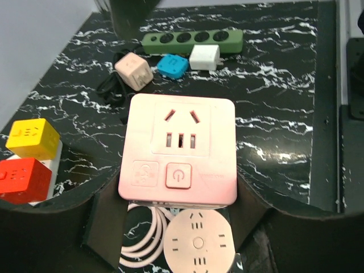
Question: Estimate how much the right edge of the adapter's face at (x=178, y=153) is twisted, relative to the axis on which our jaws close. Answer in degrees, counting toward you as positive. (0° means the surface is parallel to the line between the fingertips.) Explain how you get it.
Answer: Normal (right, down, forward): [0.03, -0.35, -0.94]
Line between the fingertips: [1.00, 0.01, 0.00]
Result: -2

